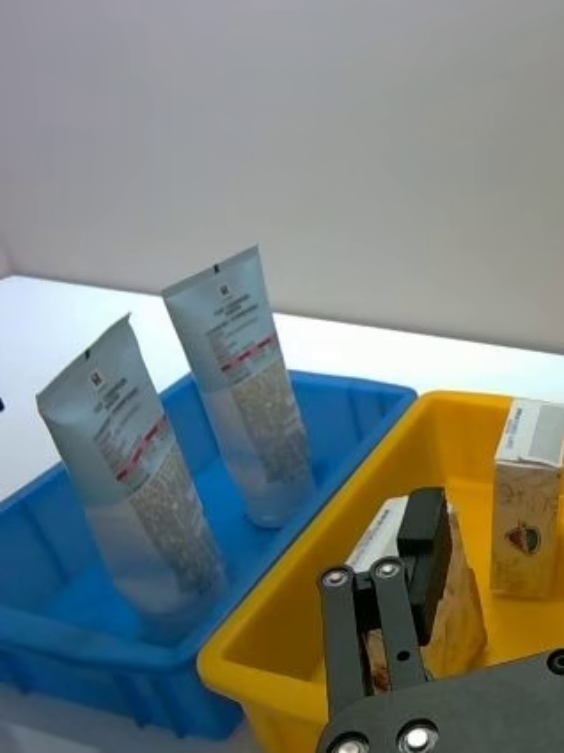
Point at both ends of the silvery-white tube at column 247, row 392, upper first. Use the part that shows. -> column 207, row 254 and column 286, row 523
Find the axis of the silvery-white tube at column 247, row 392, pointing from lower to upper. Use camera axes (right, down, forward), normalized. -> (-0.21, -0.90, -0.39)
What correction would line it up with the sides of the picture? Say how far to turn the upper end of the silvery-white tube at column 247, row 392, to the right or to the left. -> turn it right by 16°
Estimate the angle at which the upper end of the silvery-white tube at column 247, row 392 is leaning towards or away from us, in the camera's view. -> towards by 25°
